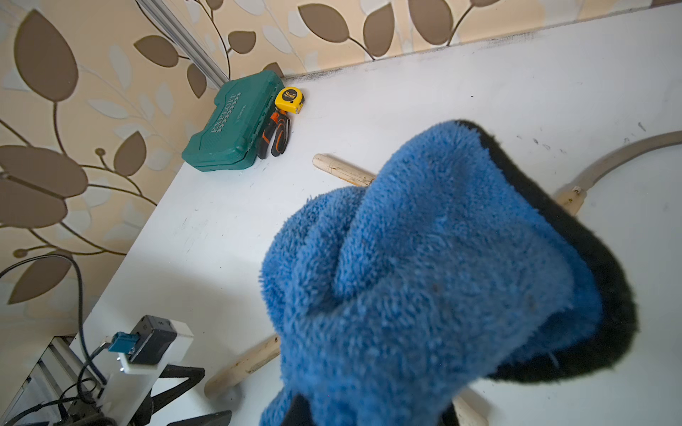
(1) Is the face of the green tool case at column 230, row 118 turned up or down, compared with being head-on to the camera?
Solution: up
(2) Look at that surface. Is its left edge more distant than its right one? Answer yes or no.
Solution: yes
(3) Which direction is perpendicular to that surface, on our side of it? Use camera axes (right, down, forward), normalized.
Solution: x=-0.40, y=-0.44, z=-0.81
